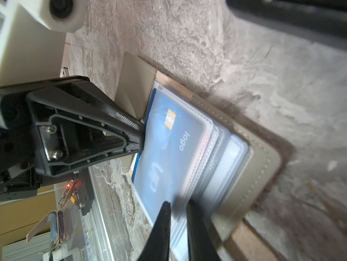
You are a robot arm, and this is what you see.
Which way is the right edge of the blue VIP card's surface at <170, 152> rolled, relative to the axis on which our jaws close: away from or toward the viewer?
Toward the viewer.
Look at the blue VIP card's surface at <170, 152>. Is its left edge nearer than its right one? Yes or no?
No.
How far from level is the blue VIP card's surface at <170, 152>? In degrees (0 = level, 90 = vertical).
1°.
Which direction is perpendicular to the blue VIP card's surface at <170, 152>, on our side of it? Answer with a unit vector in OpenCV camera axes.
x=-0.73, y=0.06, z=-0.68
